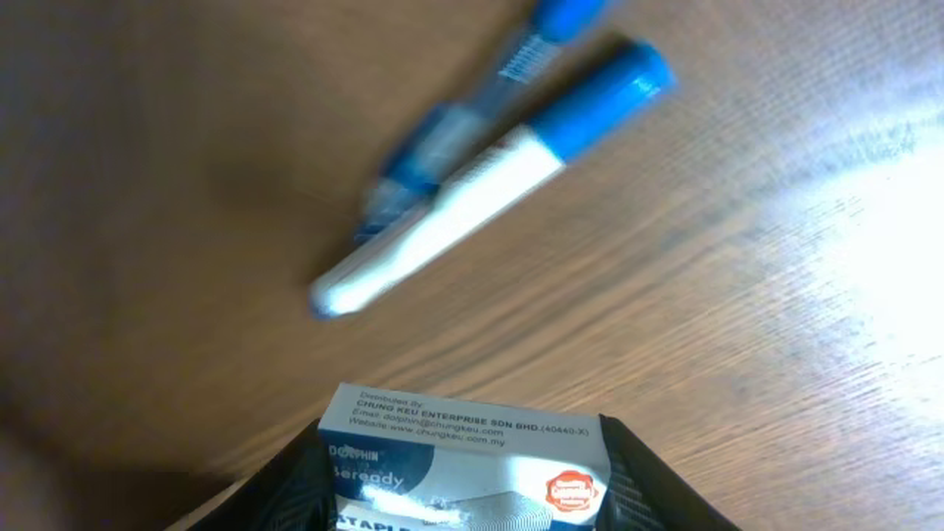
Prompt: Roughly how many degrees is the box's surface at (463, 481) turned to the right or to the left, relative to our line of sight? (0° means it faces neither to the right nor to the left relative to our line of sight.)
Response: to the left by 8°

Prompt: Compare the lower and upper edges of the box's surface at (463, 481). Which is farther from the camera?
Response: the lower edge

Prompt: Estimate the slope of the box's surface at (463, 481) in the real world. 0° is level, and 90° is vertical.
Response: 4°

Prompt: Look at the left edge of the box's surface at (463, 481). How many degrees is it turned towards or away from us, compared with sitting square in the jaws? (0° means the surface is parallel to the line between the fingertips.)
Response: away from us by 5°

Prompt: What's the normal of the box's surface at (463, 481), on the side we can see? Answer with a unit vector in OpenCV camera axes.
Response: [-0.08, 0.36, -0.93]

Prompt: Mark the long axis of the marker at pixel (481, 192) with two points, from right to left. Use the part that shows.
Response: (664, 61) and (314, 312)

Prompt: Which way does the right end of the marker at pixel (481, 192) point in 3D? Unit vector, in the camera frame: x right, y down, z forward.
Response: [0.79, -0.52, -0.34]

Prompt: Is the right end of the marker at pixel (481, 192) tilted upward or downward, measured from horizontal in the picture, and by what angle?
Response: upward by 36°

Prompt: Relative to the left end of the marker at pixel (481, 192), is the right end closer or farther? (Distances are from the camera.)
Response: closer

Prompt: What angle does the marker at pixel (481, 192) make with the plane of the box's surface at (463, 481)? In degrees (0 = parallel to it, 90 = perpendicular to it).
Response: 4°

